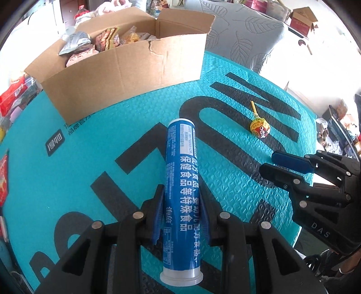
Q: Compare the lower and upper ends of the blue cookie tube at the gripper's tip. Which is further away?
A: the upper end
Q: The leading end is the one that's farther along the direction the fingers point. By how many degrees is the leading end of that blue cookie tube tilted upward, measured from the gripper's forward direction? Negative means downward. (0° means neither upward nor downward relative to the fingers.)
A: 46
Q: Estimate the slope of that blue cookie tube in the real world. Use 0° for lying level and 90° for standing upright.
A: 1°
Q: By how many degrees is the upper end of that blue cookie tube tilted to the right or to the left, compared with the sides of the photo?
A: to the right by 1°
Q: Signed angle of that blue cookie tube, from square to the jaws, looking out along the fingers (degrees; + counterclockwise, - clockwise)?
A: -1
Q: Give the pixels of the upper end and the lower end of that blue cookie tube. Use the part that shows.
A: [182, 118] and [180, 286]
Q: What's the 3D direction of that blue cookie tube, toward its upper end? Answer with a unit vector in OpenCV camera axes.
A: (0.01, -0.85, 0.52)
